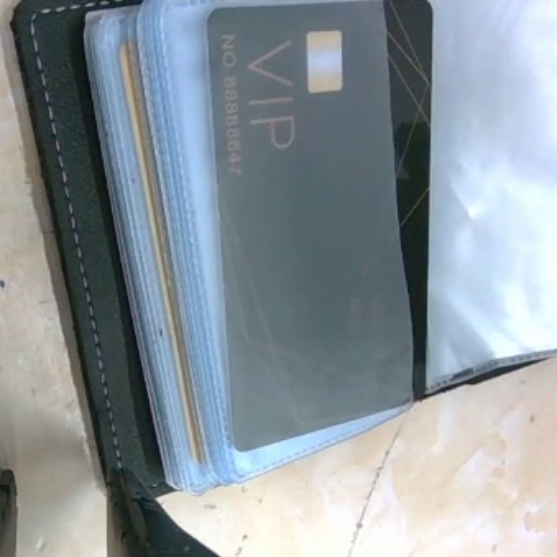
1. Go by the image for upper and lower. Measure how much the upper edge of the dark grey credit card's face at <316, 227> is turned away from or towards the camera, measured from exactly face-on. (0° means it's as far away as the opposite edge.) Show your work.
Normal (right, down, forward): [0.60, 0.08, -0.80]
Result: towards by 2 degrees
